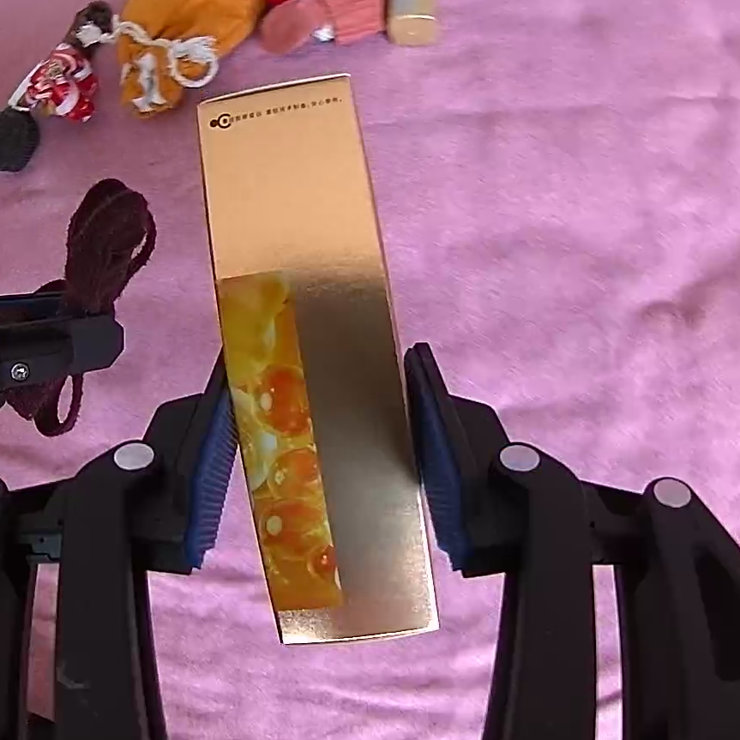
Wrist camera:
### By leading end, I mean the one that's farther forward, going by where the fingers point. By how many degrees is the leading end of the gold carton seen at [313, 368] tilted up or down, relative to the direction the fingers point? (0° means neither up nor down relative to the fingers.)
up by 63°

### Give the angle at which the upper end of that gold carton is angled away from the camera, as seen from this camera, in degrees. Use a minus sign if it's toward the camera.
-5

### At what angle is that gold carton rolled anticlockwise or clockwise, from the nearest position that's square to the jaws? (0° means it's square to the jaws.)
anticlockwise by 10°

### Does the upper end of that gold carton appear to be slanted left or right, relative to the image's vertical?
left

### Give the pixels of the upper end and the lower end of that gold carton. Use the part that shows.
[271, 86] and [361, 644]

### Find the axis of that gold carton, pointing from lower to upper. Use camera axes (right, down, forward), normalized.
[-0.16, -0.98, -0.08]

